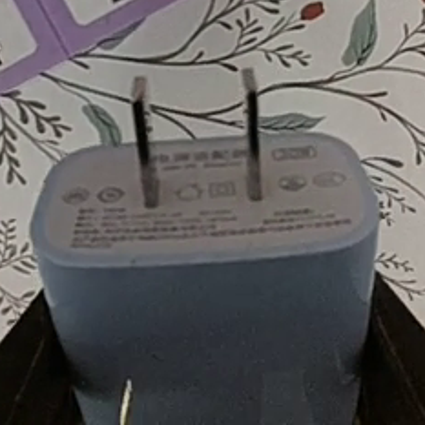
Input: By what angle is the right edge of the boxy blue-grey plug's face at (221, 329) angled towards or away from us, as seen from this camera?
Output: 2° away from us
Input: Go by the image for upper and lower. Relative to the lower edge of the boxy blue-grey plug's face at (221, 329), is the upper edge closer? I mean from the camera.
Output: yes
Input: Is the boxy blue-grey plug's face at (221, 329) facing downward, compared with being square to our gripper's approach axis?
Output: no
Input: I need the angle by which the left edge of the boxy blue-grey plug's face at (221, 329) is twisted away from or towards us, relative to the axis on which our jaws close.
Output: 0°
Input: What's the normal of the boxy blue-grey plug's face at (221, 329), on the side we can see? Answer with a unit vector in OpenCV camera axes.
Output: [0.01, 0.59, -0.80]
